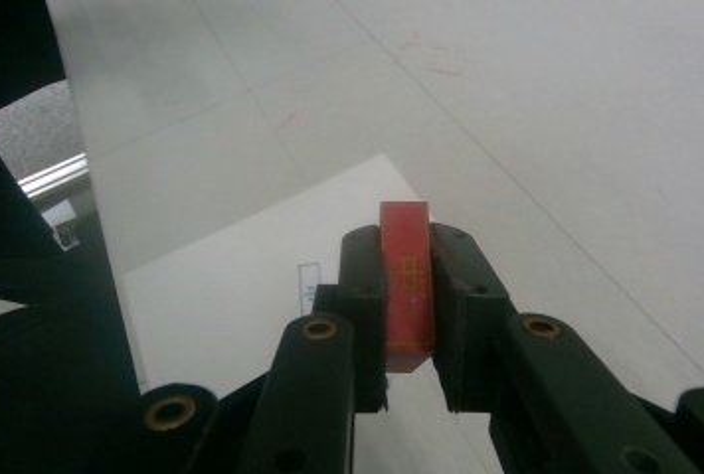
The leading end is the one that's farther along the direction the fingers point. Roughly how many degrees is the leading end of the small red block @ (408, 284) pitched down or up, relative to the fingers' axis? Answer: 45° up
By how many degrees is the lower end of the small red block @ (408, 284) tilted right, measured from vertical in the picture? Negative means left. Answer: 5
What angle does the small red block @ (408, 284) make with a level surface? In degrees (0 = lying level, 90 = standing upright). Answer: 5°
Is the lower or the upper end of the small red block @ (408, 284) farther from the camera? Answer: upper
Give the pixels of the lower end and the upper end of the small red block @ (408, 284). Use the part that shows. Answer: (415, 372) and (401, 201)
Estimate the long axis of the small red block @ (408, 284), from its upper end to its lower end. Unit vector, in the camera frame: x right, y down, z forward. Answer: [0.02, 0.89, -0.45]
